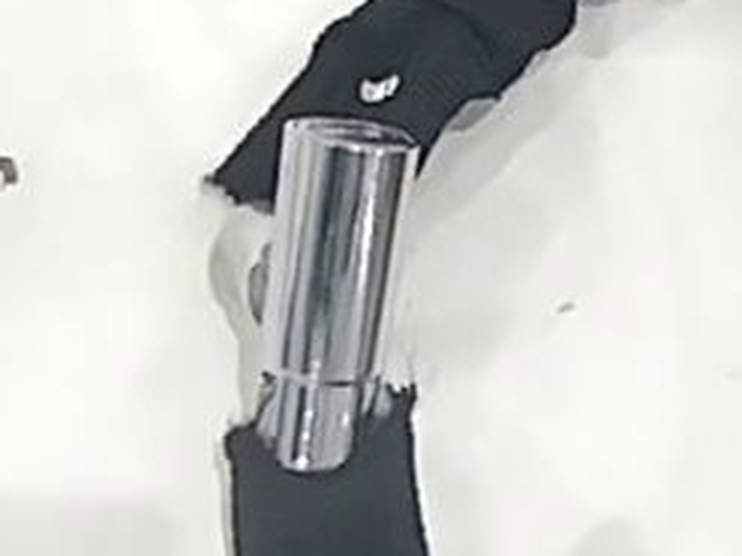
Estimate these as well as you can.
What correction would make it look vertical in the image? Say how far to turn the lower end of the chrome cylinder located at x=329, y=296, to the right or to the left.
turn it right by 5°
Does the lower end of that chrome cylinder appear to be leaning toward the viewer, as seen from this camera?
no
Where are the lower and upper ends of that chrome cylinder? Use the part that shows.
x=315, y=472 and x=344, y=118
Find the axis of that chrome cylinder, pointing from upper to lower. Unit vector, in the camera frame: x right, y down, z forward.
x=-0.09, y=0.96, z=0.25
